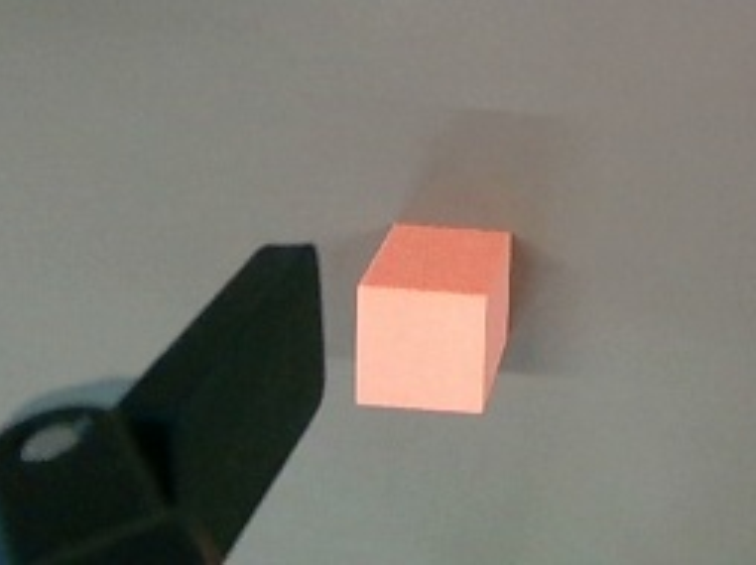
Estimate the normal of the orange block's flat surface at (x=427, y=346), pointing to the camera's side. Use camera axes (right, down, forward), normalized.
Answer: (-0.27, 0.50, -0.82)
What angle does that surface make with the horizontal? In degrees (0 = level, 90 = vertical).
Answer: 2°
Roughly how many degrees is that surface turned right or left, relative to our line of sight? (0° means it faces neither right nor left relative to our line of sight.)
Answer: 16° left
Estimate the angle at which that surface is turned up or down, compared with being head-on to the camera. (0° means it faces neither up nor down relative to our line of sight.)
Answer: 34° down
